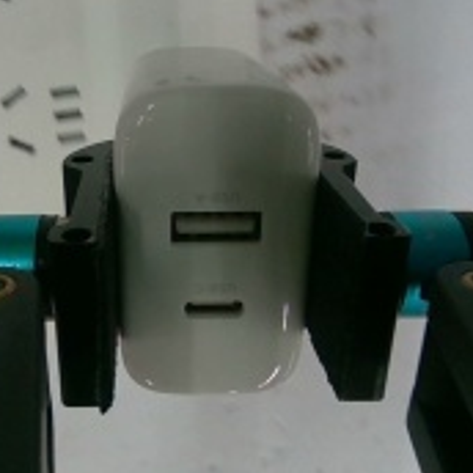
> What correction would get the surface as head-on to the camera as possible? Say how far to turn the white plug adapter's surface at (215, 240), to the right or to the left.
turn it left by 6°
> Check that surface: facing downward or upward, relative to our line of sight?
down
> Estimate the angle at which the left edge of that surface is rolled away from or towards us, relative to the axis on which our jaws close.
away by 1°
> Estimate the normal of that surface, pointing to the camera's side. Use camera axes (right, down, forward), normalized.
x=0.14, y=0.36, z=-0.92
